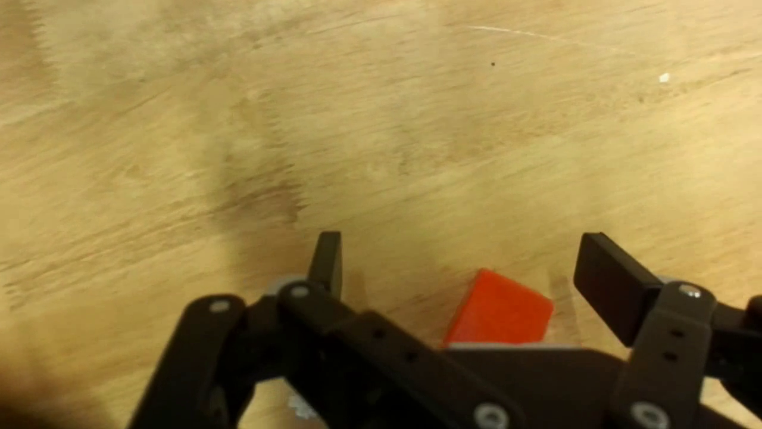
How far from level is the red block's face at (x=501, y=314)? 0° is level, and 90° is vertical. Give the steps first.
Normal (right, down, forward): [0.01, -0.33, -0.95]
Up: [0.04, 0.04, -1.00]
Result: 21°

